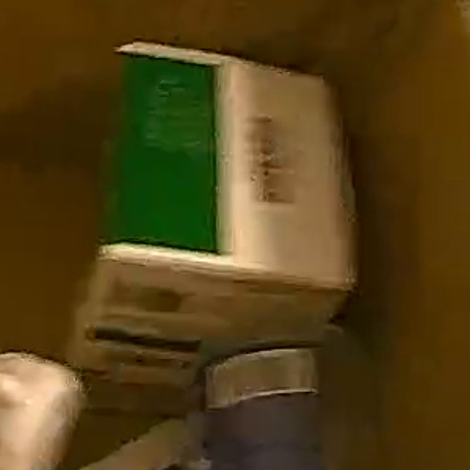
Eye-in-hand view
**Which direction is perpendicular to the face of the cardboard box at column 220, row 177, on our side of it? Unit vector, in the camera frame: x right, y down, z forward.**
(0.28, -0.56, -0.78)

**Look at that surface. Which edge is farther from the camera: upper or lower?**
upper

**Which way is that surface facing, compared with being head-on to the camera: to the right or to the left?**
right

